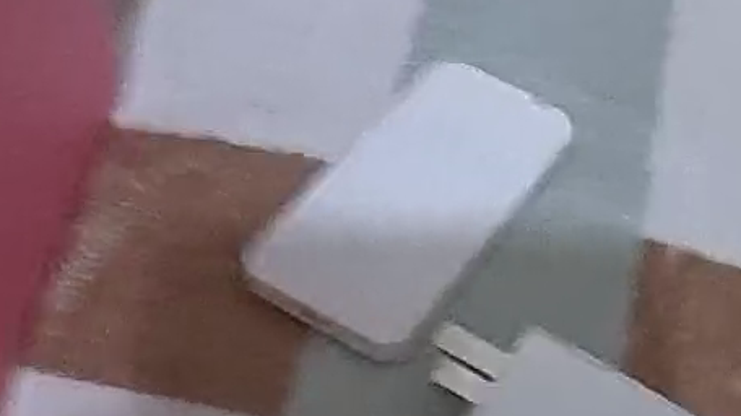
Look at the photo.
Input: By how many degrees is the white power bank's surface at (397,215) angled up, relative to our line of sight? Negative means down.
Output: 40
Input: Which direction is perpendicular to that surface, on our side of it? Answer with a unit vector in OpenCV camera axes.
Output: (0.07, -0.65, -0.76)
